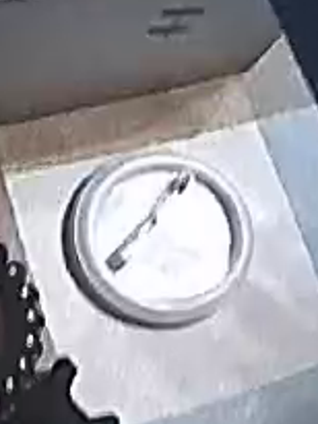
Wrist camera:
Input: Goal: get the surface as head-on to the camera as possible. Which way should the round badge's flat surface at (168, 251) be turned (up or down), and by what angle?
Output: Turn it 20° down.
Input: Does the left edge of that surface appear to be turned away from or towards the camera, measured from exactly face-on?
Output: Towards.
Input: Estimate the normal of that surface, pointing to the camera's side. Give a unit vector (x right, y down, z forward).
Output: (0.39, -0.34, -0.85)
